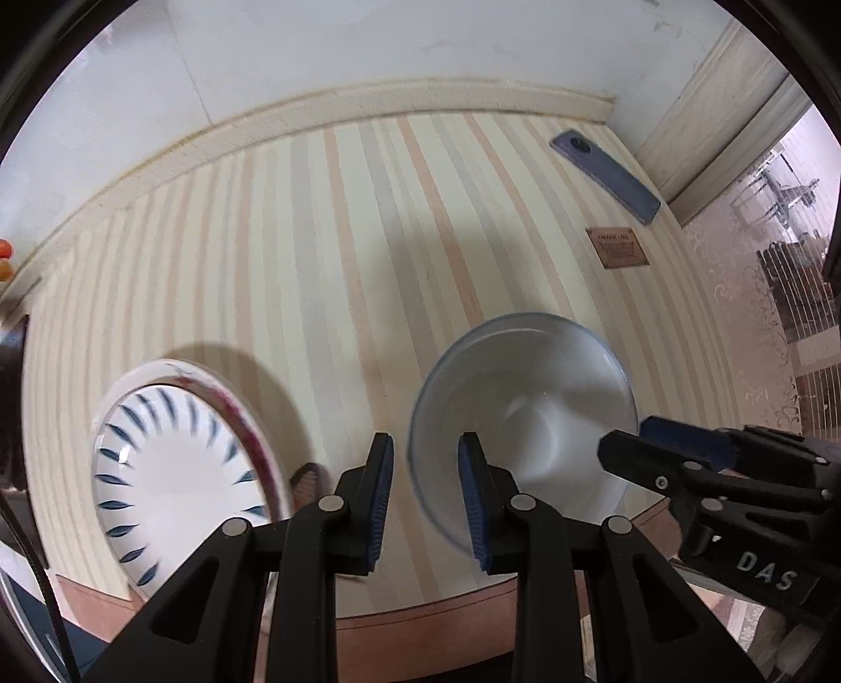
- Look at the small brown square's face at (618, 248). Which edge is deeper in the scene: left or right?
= Right.
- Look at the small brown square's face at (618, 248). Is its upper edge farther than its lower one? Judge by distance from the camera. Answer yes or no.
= Yes.
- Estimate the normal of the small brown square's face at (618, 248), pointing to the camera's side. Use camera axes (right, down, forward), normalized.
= [0.07, -0.28, -0.96]
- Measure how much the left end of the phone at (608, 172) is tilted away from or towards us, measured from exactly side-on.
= Away by 5°.
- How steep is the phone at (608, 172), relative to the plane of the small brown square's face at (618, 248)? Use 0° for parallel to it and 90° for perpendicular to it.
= 1°.
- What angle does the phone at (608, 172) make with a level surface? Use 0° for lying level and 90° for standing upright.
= 0°.
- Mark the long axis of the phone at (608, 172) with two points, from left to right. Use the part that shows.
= (557, 131) and (654, 218)
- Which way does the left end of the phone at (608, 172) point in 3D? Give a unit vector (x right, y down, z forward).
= [-0.69, -0.71, 0.14]
